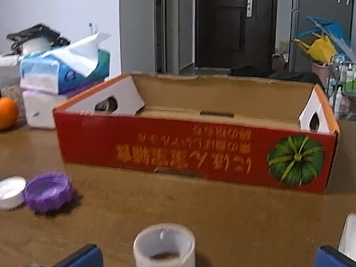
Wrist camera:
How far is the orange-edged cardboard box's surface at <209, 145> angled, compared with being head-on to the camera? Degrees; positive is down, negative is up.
26
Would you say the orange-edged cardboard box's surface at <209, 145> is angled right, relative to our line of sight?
No
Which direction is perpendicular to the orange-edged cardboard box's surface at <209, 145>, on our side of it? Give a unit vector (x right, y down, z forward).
x=-0.29, y=0.40, z=-0.87
